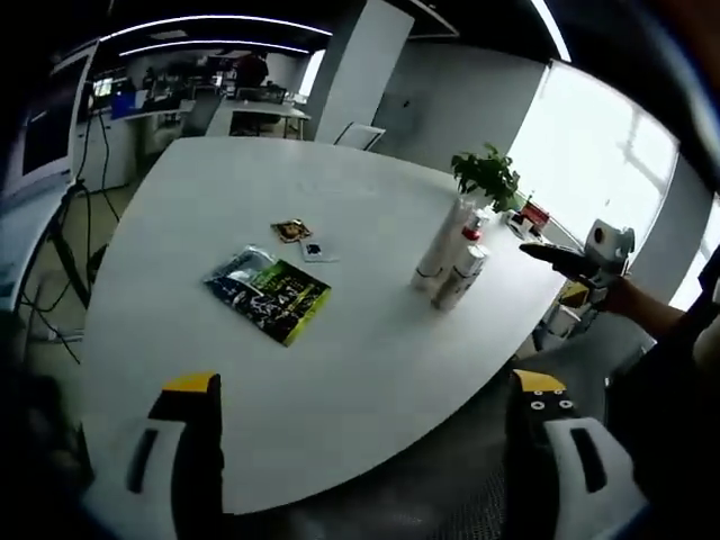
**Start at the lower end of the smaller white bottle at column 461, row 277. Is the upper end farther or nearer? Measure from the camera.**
nearer

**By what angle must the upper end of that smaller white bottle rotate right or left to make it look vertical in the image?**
turn it 35° left

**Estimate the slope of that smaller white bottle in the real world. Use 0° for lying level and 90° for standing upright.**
86°

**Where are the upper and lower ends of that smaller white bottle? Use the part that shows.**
column 482, row 245 and column 438, row 309

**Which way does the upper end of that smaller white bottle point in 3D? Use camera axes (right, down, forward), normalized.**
x=0.33, y=-0.76, z=-0.56

